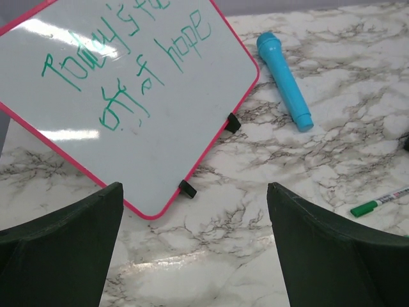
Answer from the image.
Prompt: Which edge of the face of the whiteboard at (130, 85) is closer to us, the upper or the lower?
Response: the lower edge

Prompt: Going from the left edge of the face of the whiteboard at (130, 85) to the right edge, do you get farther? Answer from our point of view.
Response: yep

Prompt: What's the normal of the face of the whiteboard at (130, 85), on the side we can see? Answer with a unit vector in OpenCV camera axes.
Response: x=0.55, y=-0.07, z=-0.83

